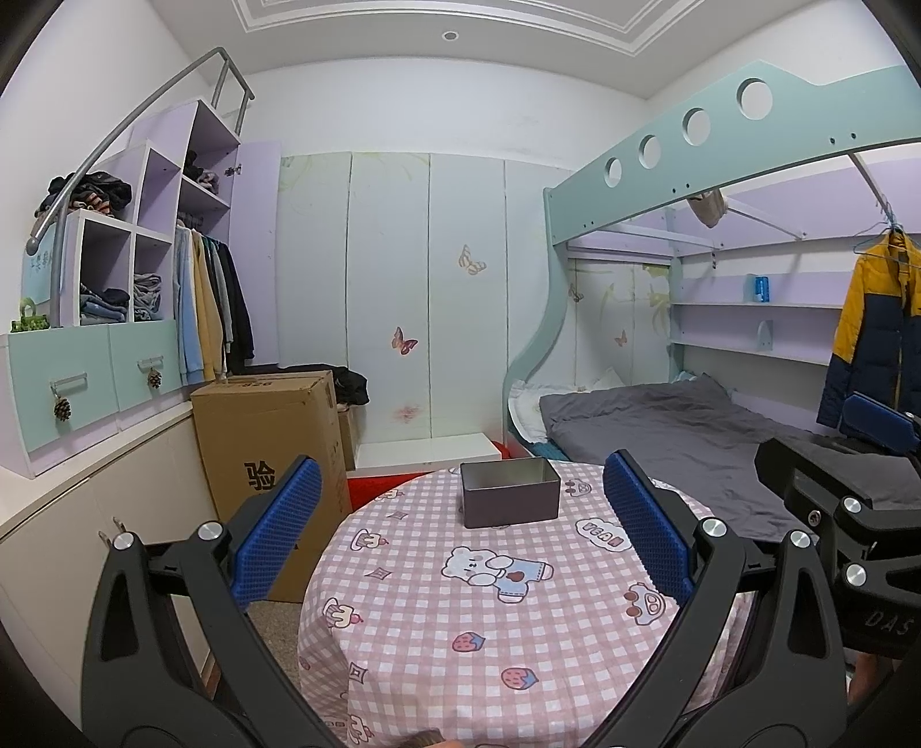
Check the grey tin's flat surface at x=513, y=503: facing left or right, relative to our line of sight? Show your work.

Normal (right, down, forward): [0.07, 0.16, -0.99]
Result: Right

